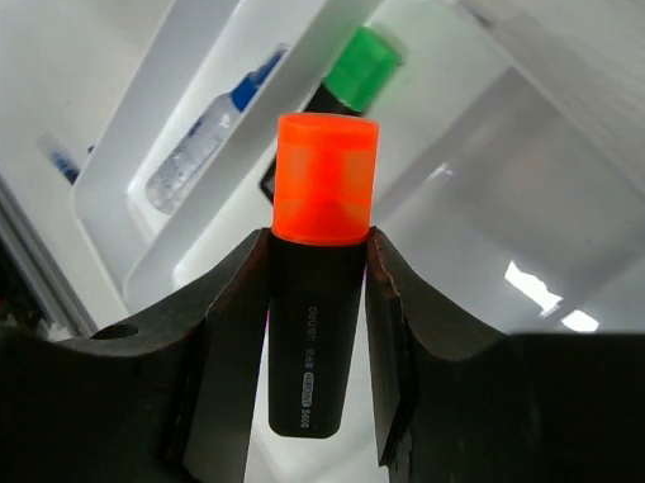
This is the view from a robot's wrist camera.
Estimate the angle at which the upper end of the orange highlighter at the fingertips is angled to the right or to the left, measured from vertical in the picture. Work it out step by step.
Ends: upper (326, 114); lower (306, 436)
Result: to the right by 4°
